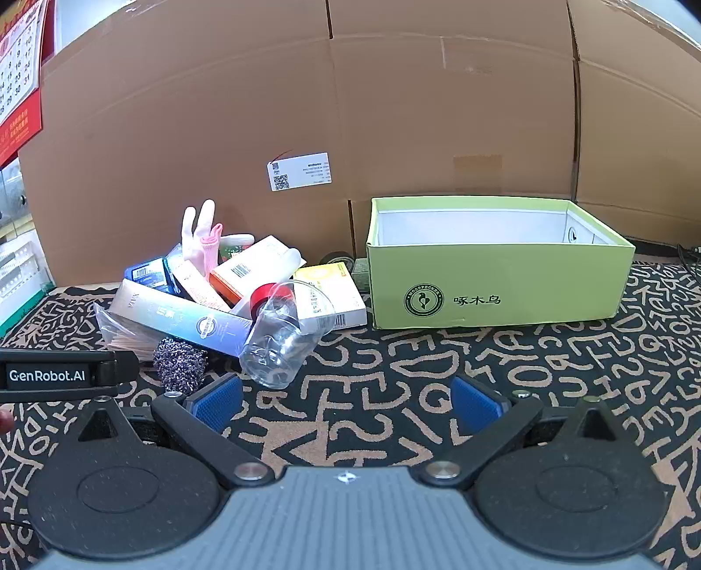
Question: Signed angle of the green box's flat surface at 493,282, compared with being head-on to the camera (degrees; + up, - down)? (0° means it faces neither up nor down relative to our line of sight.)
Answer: -30

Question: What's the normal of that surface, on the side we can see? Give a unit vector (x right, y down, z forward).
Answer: x=-0.09, y=0.49, z=-0.87

